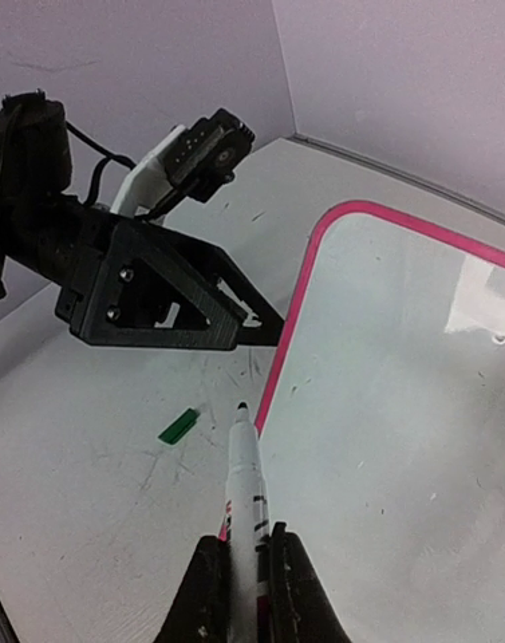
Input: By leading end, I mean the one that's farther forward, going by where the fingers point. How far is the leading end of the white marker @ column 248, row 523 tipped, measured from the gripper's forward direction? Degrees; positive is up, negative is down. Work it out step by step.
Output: Ends: upper column 245, row 403; lower column 251, row 642
Axis, lower to upper (right, down, forward): [-0.03, -0.38, 0.92]
Fingers: [-0.01, -0.44, 0.90]
Result: -4
